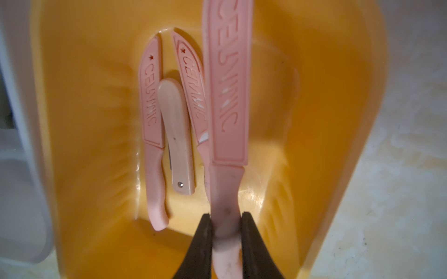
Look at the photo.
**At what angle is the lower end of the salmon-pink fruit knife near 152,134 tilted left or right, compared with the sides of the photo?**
3° right

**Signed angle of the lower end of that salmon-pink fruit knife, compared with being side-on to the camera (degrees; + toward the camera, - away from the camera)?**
-16

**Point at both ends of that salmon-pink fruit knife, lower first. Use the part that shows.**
157,230 and 146,34

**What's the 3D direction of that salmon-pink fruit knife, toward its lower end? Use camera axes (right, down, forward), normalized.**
x=-0.05, y=0.97, z=0.24

